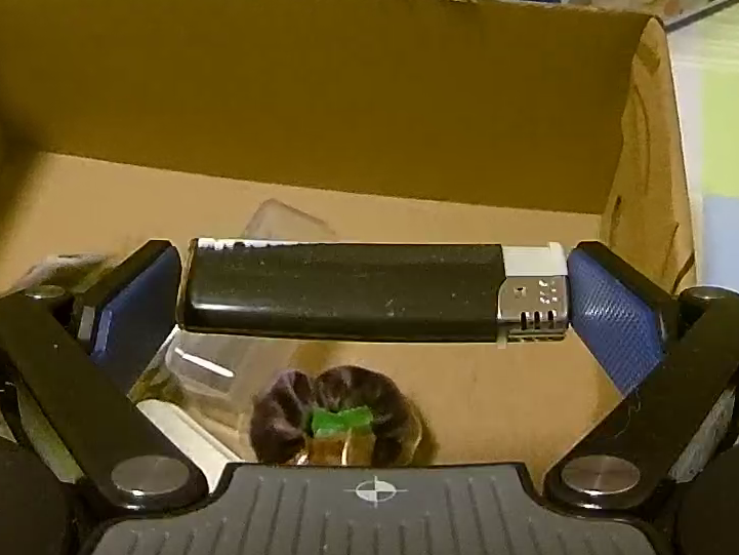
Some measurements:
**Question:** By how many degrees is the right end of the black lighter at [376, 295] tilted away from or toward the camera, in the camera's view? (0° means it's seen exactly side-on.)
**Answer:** Toward the camera by 3 deg

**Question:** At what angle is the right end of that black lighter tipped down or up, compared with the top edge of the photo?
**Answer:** Down by 2 deg

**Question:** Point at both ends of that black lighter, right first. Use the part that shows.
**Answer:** [572, 297] and [180, 284]

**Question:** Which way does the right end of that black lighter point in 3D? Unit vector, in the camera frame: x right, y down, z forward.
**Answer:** (1.00, 0.03, -0.05)

